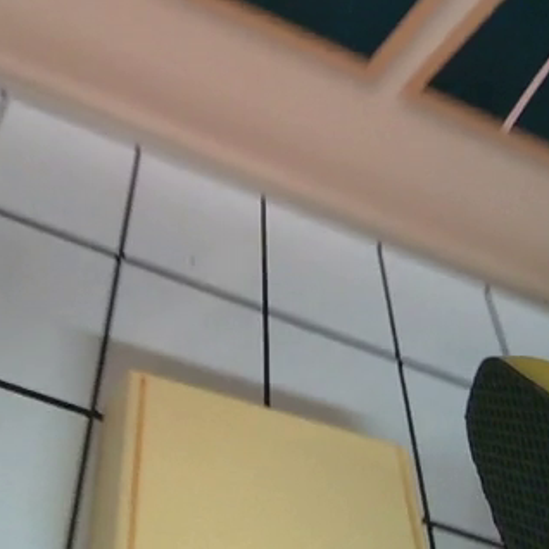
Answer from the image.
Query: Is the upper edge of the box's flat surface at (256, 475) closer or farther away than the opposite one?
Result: farther away
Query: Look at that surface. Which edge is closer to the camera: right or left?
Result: left
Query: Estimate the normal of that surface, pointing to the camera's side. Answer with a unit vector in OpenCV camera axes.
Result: x=0.52, y=-0.53, z=-0.67
